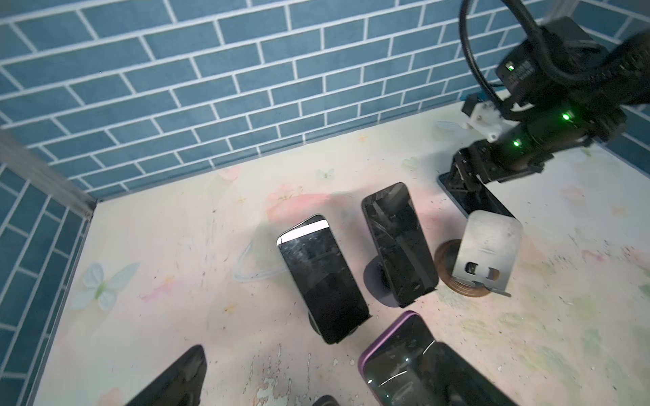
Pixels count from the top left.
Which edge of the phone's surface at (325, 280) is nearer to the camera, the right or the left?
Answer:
the left edge
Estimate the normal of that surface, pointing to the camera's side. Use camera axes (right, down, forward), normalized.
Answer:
x=0.30, y=-0.11, z=-0.95
